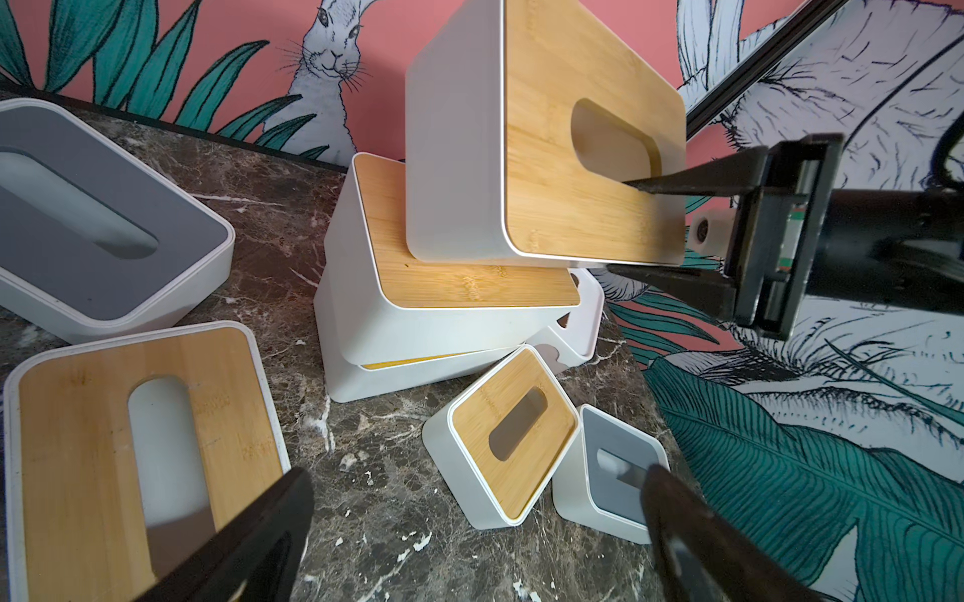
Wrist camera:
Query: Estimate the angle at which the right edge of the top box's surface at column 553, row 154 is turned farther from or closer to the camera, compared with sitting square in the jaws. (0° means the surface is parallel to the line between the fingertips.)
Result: 36° farther from the camera.
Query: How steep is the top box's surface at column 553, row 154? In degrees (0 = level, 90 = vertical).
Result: 32°.
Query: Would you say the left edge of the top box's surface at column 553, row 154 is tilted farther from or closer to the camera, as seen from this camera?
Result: Closer to the camera.
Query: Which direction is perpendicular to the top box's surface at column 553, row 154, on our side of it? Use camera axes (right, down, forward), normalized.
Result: [0.61, 0.03, -0.79]
